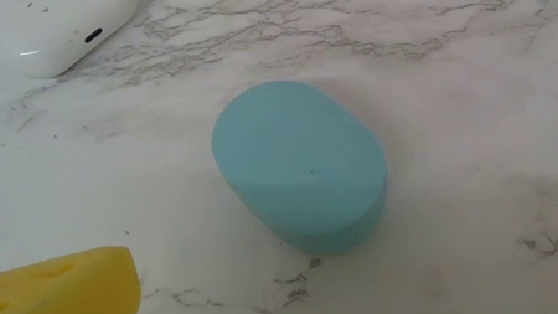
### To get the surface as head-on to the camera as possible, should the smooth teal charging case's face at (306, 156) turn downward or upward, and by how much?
Turn it 26 degrees downward

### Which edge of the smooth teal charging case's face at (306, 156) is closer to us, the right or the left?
The right edge

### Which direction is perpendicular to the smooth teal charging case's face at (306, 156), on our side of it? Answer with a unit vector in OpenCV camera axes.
[-0.24, -0.43, -0.87]

